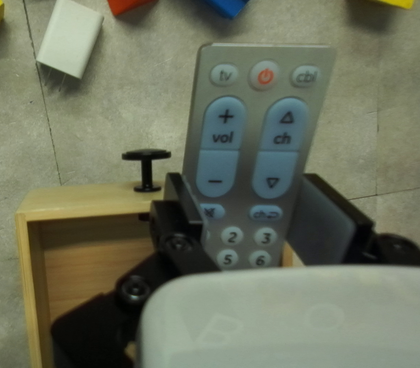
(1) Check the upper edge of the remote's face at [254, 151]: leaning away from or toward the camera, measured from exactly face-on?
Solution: toward the camera
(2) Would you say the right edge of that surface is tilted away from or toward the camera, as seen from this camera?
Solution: away from the camera
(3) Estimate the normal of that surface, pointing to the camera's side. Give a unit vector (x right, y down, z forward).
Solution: (0.23, 0.42, -0.88)
